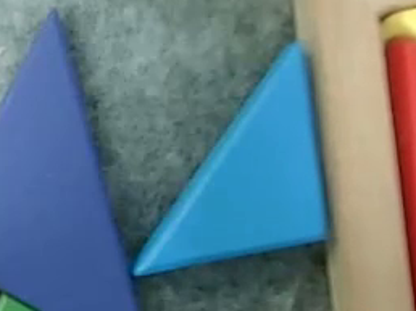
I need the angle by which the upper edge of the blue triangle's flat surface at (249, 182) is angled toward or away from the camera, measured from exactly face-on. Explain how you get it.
Normal (right, down, forward): [0.30, -0.13, -0.95]
Result: 5° away
